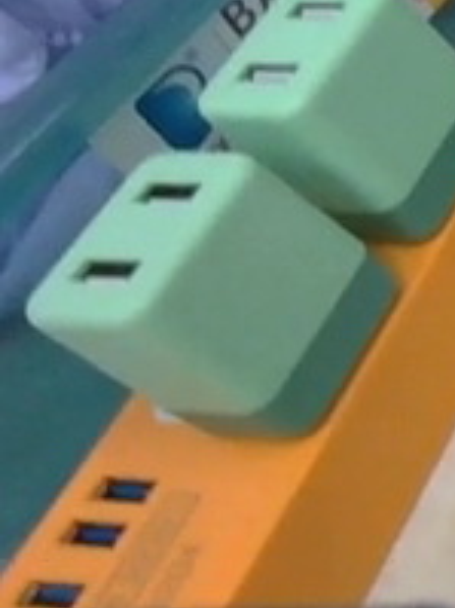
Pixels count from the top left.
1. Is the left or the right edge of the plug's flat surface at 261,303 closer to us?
the left edge
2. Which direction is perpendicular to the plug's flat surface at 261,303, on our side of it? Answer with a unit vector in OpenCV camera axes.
(0.65, 0.07, -0.76)
